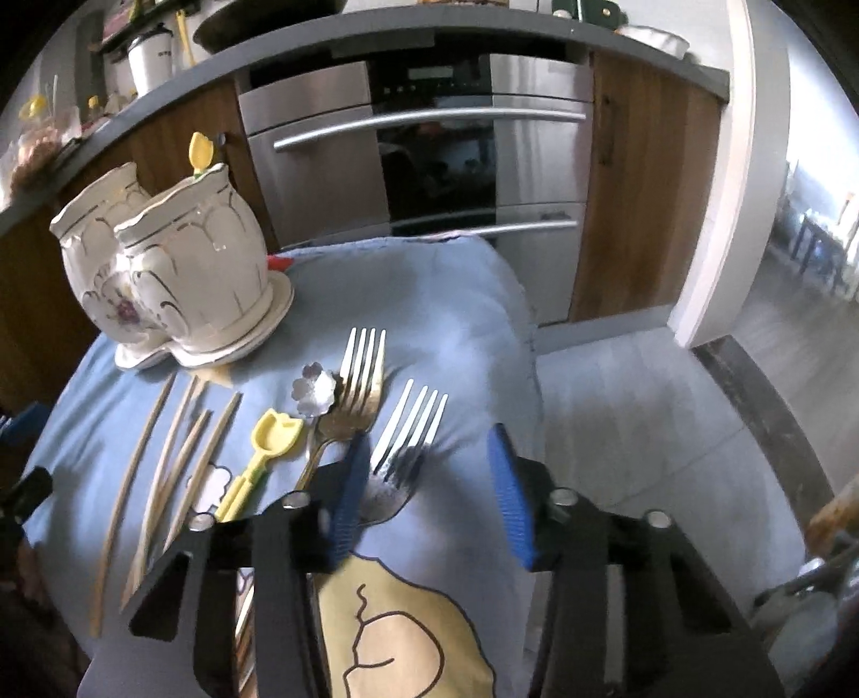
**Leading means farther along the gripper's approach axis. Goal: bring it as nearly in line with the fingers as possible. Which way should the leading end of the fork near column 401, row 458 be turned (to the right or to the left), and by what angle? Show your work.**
Ends: upper column 432, row 387; lower column 370, row 527
Axis, lower to upper (right, down, forward): (0.33, -0.69, 0.64)
Fingers: (0.00, -0.24, 0.97)
Result: Turn it 23° to the left

